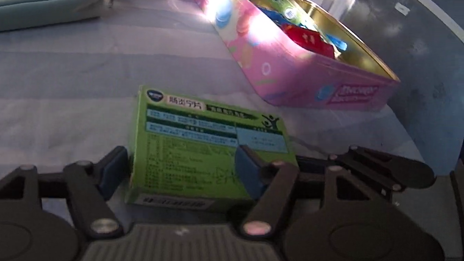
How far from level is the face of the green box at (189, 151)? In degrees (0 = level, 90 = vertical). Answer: 10°.
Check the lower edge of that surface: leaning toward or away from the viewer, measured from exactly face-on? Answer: Toward the viewer.
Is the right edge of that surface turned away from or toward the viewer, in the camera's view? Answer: Away from the viewer.
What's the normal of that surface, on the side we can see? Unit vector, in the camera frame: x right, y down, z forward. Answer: x=0.49, y=-0.49, z=-0.72
